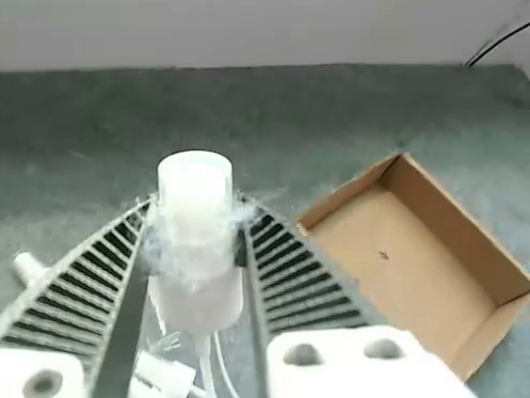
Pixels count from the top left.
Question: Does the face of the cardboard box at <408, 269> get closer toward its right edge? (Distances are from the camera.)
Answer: no

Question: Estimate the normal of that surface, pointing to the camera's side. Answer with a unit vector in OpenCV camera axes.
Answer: (0.33, -0.51, -0.79)

